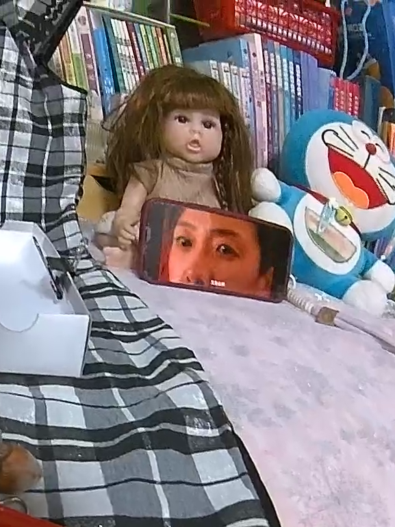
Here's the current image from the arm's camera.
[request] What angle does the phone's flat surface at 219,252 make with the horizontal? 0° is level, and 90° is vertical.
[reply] 78°.
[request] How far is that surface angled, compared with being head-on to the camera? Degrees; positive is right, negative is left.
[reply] 27
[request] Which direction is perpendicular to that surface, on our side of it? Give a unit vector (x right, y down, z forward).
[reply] (0.41, 0.10, -0.91)
